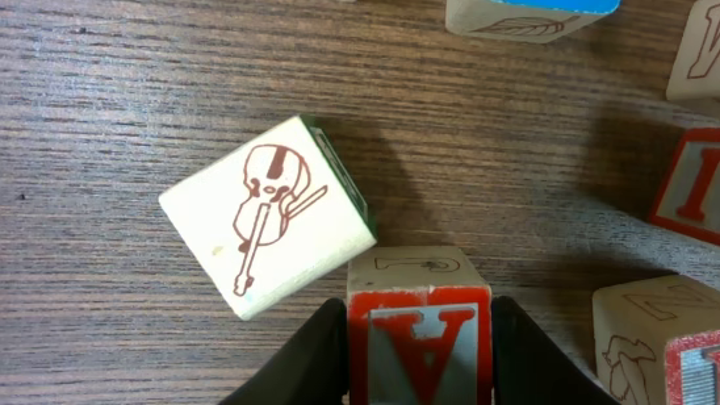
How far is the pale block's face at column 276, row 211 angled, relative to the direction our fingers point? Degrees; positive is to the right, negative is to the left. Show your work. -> Normal (right, down, forward): (0.04, 0.19, -0.98)
Fingers: (0.13, -0.51, 0.85)
Result: 11
